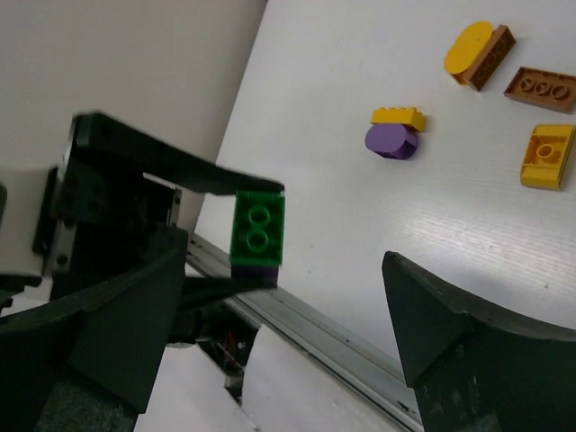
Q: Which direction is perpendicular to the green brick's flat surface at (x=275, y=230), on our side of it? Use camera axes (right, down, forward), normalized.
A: x=0.09, y=-0.38, z=-0.92
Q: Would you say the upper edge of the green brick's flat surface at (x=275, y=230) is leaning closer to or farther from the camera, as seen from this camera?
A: Farther.
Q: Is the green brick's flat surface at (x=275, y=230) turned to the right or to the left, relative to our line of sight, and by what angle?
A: 4° right.
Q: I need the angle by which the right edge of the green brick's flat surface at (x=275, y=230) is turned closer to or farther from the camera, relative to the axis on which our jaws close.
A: 7° farther.
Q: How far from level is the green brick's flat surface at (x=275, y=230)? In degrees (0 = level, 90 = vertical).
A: 53°.
